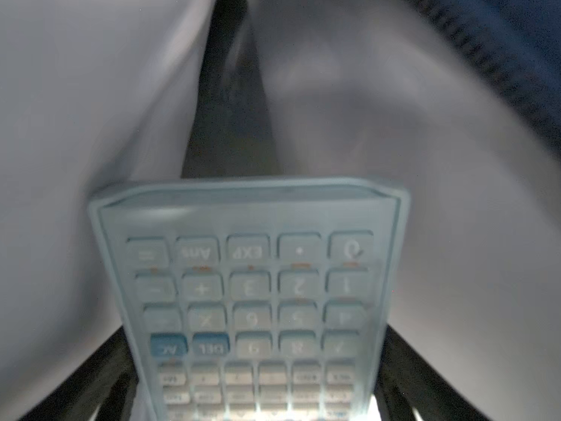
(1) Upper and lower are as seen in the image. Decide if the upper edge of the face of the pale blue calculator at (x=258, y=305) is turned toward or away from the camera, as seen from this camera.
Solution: Toward.
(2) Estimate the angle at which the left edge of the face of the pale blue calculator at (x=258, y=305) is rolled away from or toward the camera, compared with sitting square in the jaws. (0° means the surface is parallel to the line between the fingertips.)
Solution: 1 degree away.
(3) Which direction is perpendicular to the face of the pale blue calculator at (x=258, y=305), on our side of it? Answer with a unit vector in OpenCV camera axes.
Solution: x=0.07, y=0.34, z=-0.94
